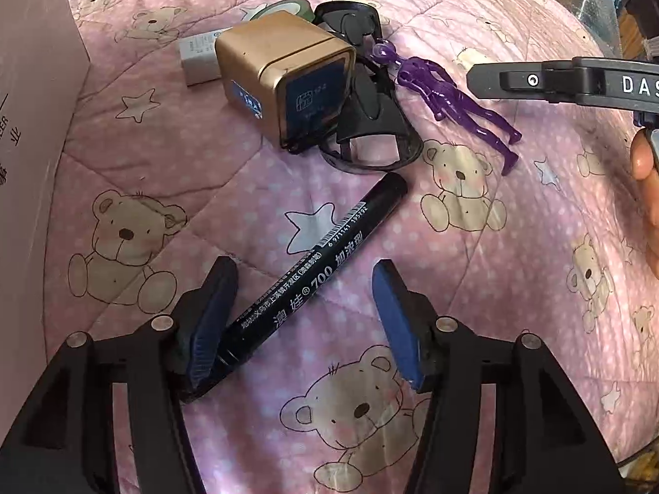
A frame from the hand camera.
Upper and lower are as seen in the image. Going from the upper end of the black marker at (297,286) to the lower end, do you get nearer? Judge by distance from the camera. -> Yes
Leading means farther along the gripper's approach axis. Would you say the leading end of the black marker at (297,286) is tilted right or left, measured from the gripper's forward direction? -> Right
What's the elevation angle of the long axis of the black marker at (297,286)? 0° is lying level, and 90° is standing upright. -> 0°
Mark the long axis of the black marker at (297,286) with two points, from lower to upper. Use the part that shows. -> (187,389) and (399,174)
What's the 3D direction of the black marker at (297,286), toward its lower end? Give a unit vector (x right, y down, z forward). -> x=-0.64, y=0.68, z=-0.34
